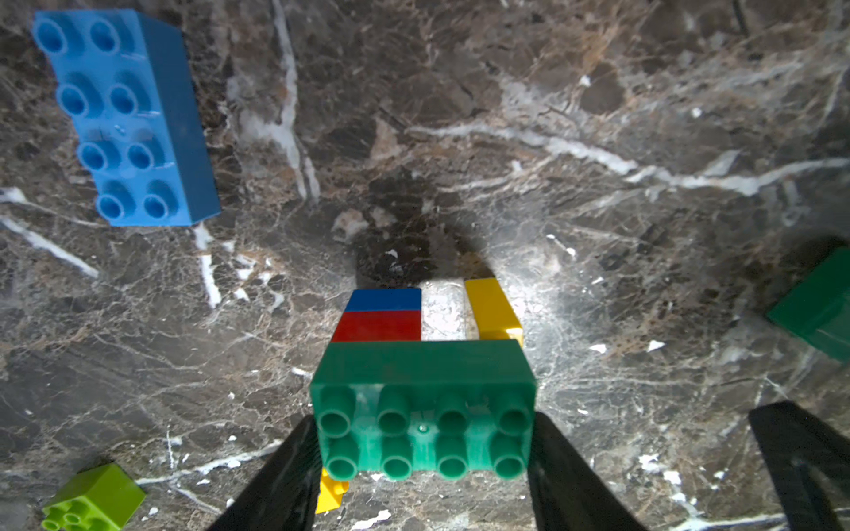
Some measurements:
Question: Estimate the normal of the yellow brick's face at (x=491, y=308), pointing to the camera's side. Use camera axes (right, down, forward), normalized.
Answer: x=-0.08, y=-0.89, z=-0.45

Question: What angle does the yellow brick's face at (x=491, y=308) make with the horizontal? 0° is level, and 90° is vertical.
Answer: 86°

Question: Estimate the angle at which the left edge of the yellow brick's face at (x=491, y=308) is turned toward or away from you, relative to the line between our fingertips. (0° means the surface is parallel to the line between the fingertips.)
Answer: away by 5°

